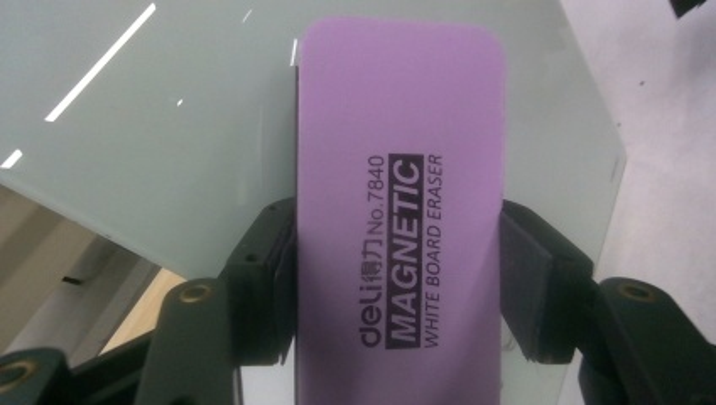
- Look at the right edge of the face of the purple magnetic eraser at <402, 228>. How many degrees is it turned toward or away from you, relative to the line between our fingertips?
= Away from me by 6°
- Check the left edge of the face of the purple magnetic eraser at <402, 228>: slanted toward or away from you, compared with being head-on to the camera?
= Toward me
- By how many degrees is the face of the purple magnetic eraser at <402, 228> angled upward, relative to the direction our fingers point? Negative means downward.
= 17
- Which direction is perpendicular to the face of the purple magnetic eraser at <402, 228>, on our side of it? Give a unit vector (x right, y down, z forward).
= (0.10, 0.00, -0.99)
